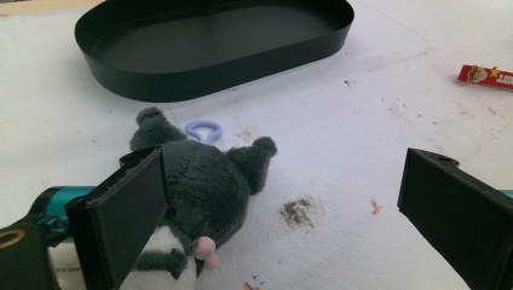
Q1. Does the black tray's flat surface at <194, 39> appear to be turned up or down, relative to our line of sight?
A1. Up.

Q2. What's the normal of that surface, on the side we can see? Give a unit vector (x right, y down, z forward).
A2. [0.11, -0.60, -0.79]

